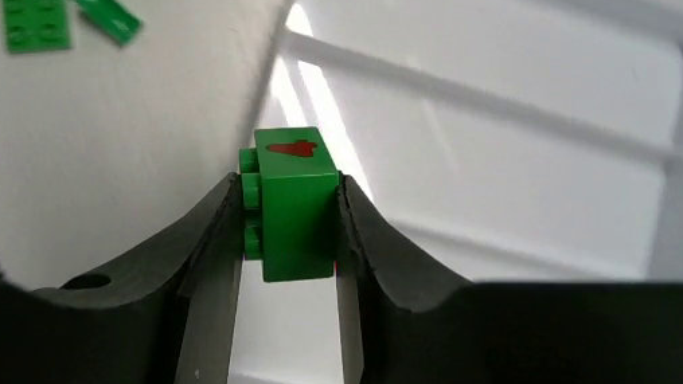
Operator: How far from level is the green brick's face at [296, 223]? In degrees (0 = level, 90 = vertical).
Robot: 22°.
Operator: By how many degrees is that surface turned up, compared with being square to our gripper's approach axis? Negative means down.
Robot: 32
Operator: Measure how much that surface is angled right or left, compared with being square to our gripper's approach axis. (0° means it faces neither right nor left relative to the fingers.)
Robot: Right by 7°.
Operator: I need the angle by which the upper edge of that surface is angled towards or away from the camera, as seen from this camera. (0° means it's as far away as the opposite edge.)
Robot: Towards by 29°.
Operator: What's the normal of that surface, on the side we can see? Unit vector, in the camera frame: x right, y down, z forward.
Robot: x=0.15, y=0.42, z=-0.89
